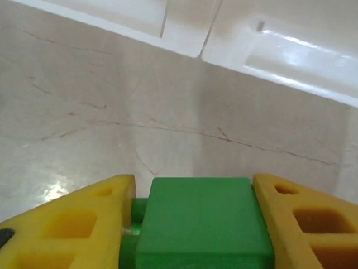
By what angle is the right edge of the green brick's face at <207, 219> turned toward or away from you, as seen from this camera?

Away by 4°

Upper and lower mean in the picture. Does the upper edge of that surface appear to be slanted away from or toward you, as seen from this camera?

Away

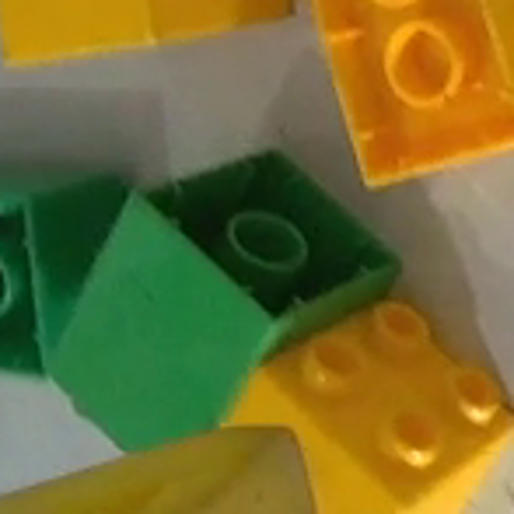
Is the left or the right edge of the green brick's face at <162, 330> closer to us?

Right

